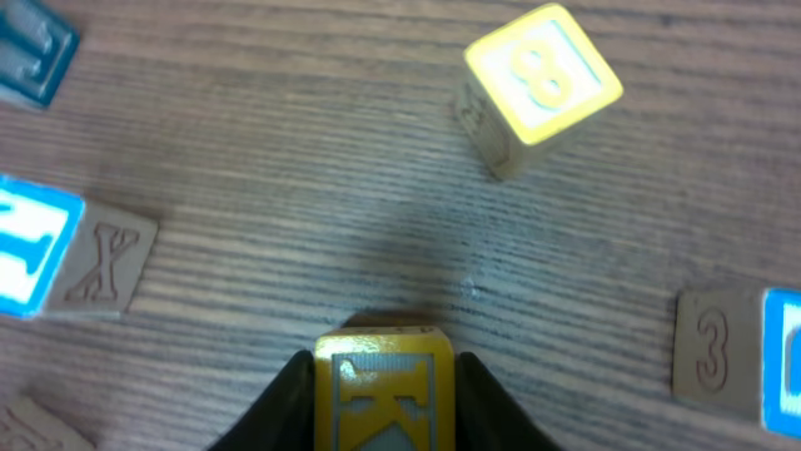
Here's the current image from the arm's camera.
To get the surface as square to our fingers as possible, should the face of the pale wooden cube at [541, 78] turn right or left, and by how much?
turn it 6° right
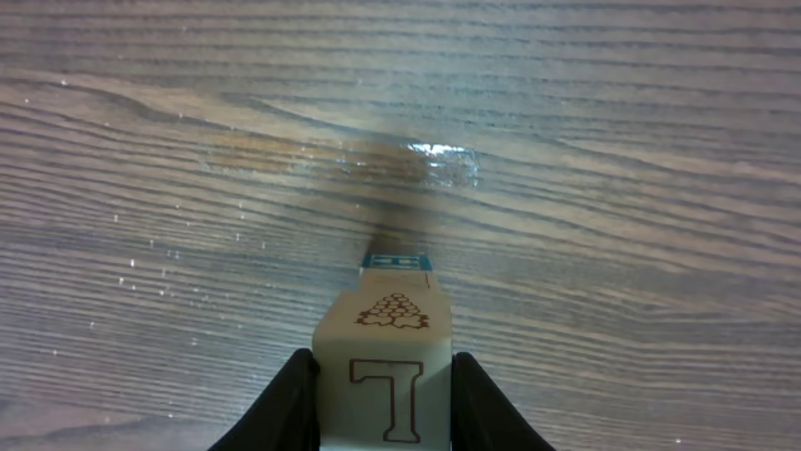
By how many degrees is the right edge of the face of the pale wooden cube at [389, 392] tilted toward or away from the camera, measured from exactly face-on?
5° toward the camera
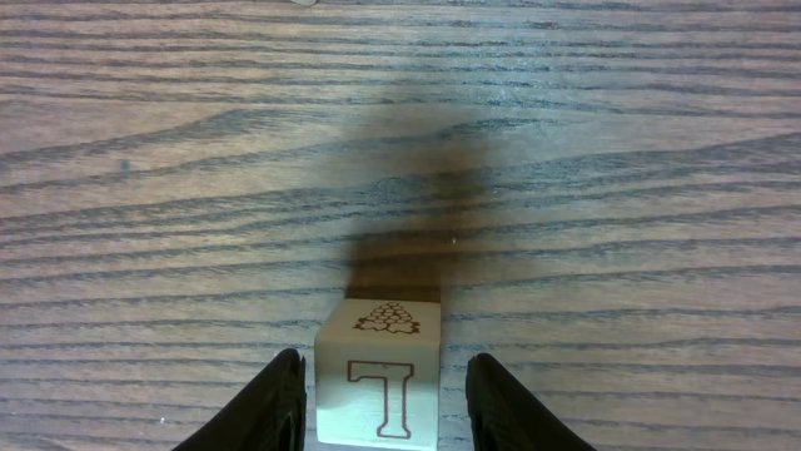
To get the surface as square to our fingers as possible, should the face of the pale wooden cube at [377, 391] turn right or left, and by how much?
turn it 5° right
